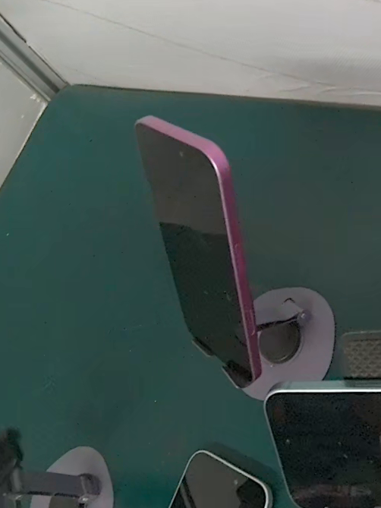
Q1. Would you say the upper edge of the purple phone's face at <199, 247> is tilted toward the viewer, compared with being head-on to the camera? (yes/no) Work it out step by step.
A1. Normal (right, down, forward): [-0.77, 0.47, -0.43]
Result: yes

